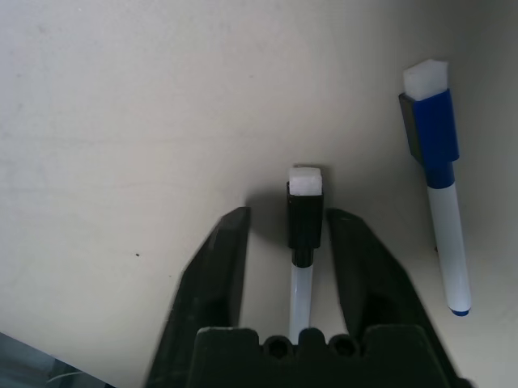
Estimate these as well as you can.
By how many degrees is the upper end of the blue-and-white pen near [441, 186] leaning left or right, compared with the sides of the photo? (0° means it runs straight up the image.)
left by 10 degrees
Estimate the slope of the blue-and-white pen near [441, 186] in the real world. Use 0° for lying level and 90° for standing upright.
3 degrees
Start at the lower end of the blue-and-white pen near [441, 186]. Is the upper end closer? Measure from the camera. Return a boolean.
true
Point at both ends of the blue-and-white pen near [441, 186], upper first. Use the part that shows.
[419, 62] and [462, 315]
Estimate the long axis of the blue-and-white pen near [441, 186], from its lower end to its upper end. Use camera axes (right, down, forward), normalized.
x=-0.41, y=-0.78, z=-0.48
